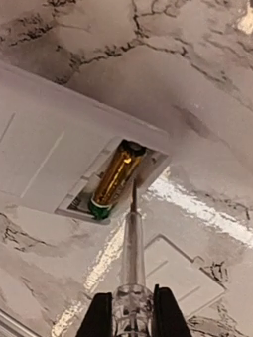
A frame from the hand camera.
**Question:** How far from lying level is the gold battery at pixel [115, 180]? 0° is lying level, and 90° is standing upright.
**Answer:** 11 degrees

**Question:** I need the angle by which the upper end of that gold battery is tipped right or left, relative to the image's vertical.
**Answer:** 29 degrees right

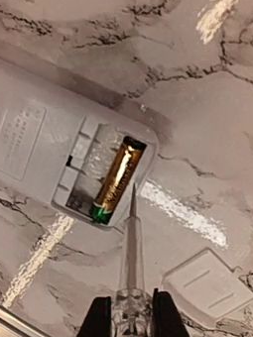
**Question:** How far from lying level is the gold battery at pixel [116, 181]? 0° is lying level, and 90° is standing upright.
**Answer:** 1 degree

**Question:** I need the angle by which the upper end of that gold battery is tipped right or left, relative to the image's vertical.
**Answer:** 26 degrees right

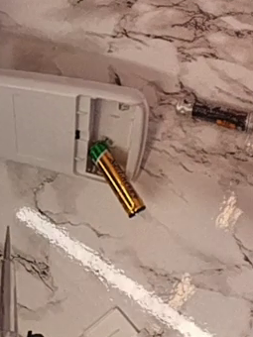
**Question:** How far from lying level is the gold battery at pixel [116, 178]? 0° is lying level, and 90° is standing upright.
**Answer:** 10 degrees

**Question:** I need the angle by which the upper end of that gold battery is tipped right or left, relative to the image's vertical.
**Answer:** 33 degrees left

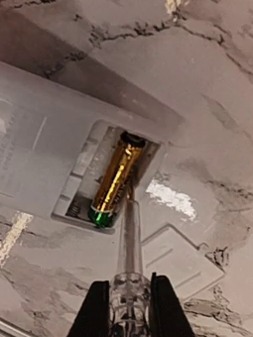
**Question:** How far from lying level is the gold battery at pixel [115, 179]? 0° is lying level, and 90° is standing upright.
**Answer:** 4 degrees

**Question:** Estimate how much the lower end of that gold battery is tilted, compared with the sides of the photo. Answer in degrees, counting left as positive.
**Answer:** 24

